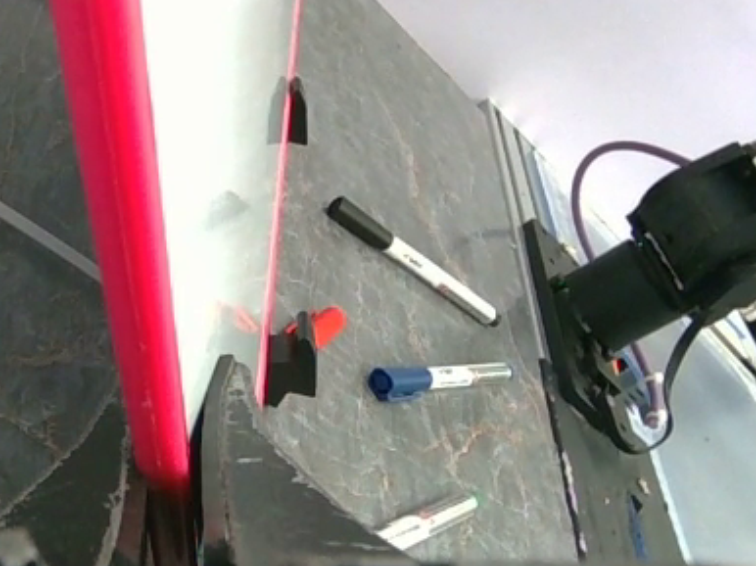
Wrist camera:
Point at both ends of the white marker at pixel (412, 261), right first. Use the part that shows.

(498, 321) and (330, 203)

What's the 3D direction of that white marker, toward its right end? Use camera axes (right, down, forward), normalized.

(0.64, 0.43, 0.64)

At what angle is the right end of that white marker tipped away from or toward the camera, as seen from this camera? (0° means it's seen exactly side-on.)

41 deg away

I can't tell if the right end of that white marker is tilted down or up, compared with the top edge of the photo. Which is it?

down

